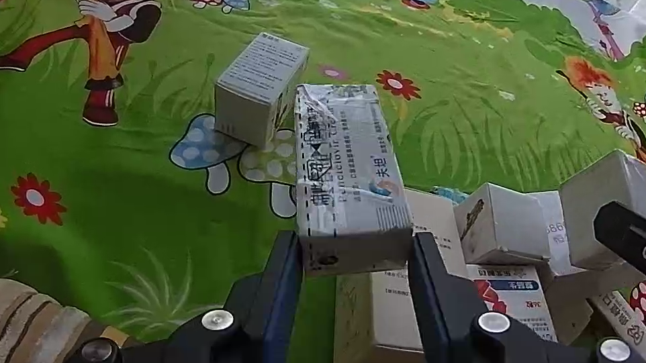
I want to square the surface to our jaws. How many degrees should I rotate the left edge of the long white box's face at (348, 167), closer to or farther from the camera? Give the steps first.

Normal (right, down, forward): (-0.02, -0.66, -0.75)
Line between the fingertips: (1.00, 0.01, -0.06)
Result: Turn it farther from the camera by 1°.

